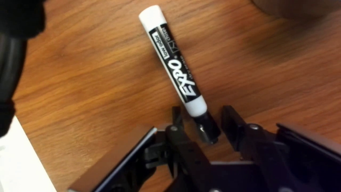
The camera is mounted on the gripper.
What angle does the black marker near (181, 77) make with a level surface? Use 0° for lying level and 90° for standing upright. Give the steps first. Ends: upper (145, 8); lower (215, 143)
Axis, lower to upper (right, down, forward): [-0.47, -0.87, -0.16]
Up: [-0.12, 0.18, -0.98]
Result: 3 degrees
